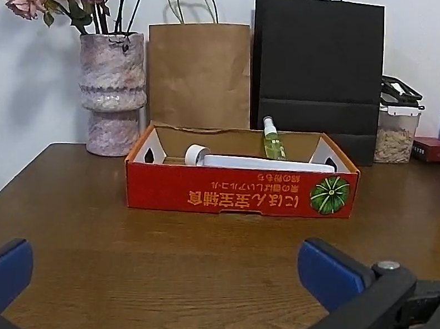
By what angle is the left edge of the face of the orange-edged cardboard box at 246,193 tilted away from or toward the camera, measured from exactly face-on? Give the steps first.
Normal (right, down, forward): (0.00, 0.35, -0.94)
Result: 4 degrees toward

